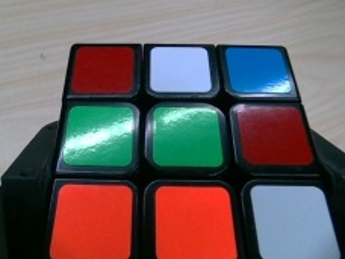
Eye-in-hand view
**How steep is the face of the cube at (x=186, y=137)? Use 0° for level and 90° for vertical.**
3°

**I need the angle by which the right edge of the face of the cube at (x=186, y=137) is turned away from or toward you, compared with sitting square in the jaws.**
0°

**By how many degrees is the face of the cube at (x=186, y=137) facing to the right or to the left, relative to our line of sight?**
7° right

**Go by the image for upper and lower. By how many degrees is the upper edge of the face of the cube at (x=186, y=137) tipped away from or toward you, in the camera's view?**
29° away

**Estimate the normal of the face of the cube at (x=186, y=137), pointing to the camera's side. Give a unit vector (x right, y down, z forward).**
[0.07, -0.50, -0.87]

